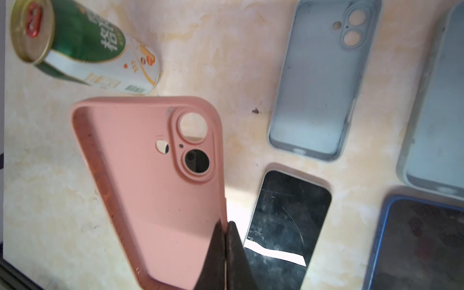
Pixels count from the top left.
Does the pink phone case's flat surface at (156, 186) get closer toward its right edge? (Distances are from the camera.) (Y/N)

Y

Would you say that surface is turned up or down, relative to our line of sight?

down

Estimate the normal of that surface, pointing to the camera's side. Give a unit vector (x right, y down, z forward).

[-0.17, 0.42, -0.89]

